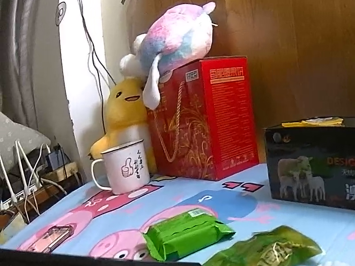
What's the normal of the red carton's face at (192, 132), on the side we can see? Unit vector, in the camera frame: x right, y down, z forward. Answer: (-0.81, 0.21, -0.55)
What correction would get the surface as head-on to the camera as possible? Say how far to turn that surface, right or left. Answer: turn it 53° right
